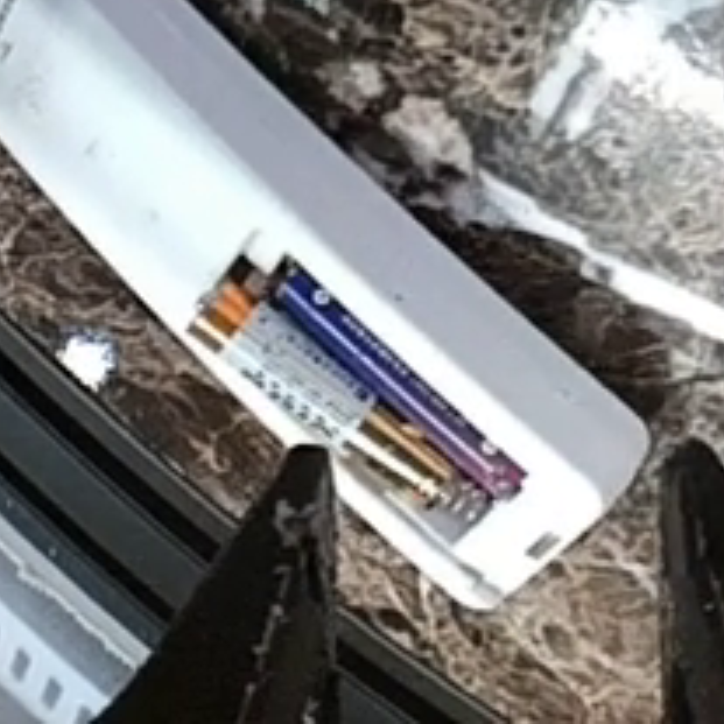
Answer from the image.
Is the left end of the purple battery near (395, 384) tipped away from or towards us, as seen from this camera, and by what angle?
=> 0°
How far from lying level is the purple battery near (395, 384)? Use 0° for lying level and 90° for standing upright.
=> 1°
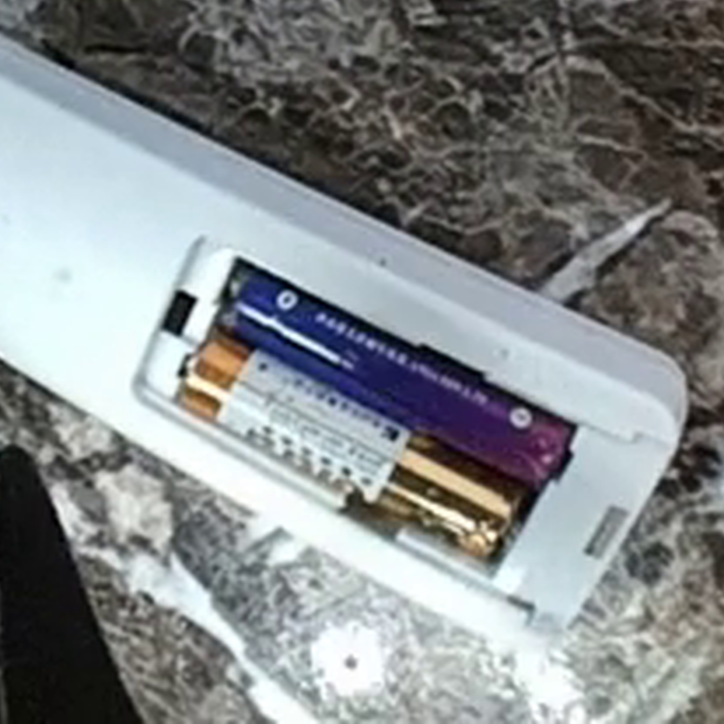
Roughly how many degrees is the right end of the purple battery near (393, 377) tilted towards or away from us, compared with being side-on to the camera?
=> Towards by 6°
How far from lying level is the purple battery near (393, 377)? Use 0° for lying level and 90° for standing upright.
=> 0°
